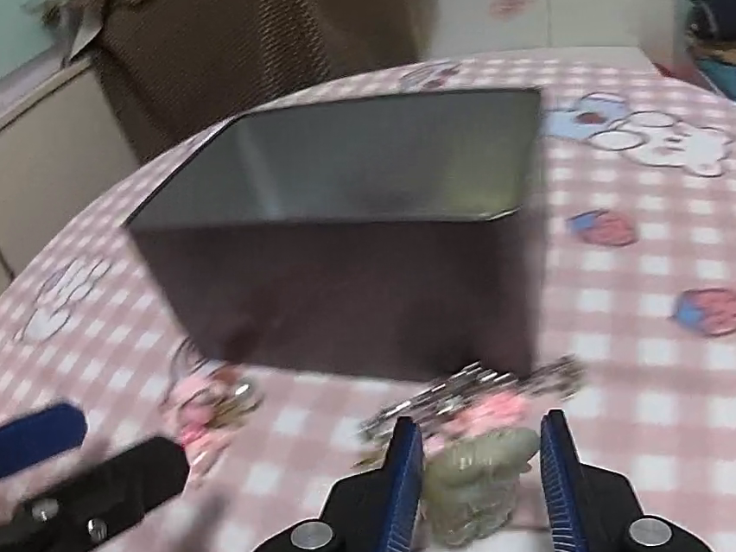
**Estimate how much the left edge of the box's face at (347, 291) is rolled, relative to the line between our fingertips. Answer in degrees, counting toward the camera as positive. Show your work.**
Normal (right, down, forward): [-0.32, 0.64, -0.70]
Line between the fingertips: [0.98, 0.00, -0.20]
Result: -10

